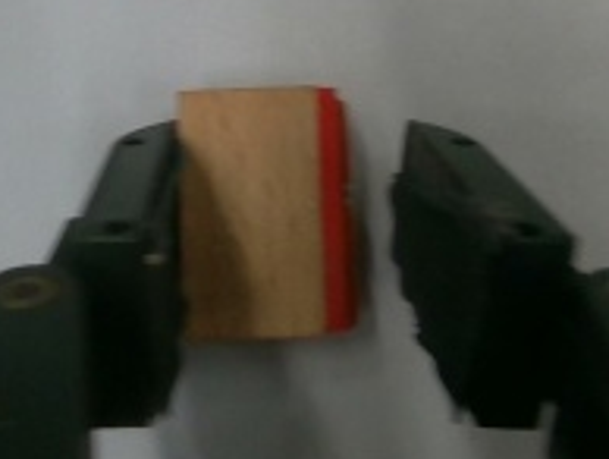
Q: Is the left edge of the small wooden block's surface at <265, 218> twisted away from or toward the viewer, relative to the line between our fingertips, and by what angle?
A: away by 4 degrees
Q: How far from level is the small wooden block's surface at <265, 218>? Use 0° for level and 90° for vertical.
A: 3 degrees
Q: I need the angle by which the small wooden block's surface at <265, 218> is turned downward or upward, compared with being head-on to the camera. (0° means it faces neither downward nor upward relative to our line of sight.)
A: 0 degrees
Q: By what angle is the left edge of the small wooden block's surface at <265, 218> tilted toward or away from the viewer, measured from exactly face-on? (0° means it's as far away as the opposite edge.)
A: 0 degrees
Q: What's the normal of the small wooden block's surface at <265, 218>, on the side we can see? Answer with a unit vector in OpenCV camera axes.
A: [0.05, 0.01, -1.00]
